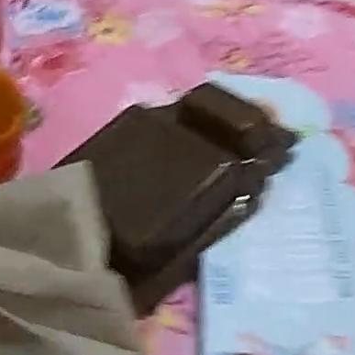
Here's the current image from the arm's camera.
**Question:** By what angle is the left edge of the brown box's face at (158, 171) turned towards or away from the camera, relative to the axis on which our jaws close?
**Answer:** away from the camera by 7 degrees

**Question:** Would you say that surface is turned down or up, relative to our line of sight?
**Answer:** up

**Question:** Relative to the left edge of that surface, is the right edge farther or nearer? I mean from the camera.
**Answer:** nearer

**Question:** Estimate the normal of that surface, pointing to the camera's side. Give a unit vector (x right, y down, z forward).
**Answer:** x=-0.13, y=-0.71, z=-0.70

